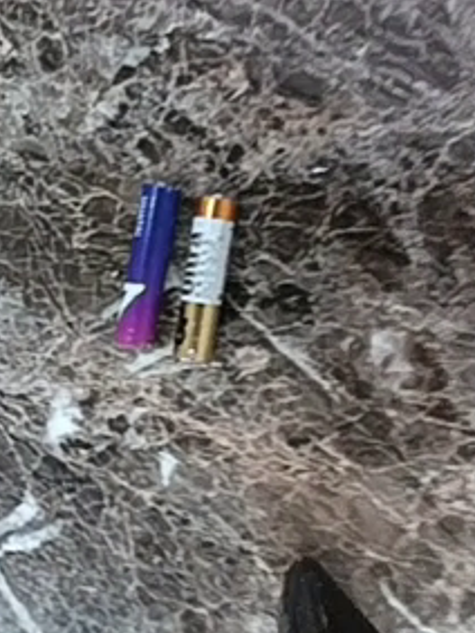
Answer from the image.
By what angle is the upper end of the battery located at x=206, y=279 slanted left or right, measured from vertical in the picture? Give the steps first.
Ends: upper x=216, y=196; lower x=195, y=362
Result: 7° right

